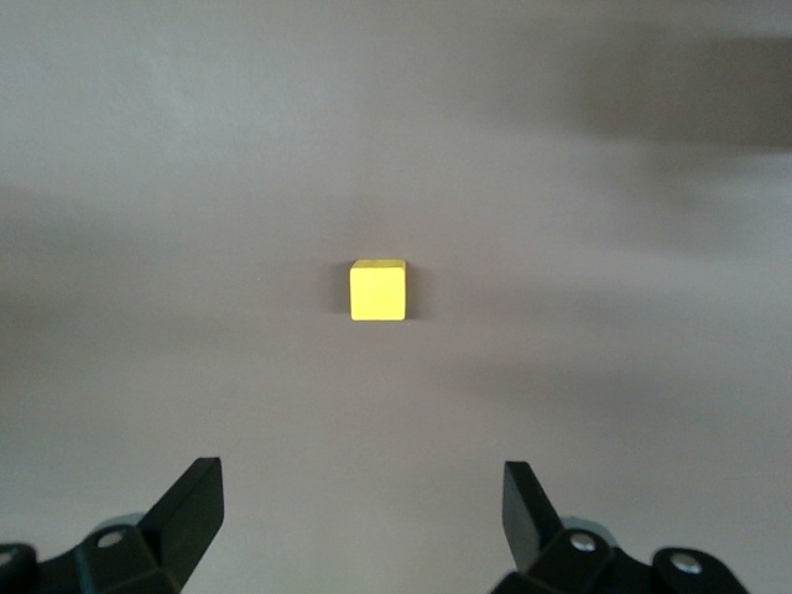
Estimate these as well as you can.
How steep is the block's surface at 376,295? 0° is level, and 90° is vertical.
2 deg
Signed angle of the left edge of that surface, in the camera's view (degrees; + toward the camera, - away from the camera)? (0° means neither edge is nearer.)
-5
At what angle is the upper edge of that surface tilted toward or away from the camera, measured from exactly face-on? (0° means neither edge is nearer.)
toward by 12 deg
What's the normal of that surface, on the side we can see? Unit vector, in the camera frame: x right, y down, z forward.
x=-0.05, y=0.22, z=-0.97
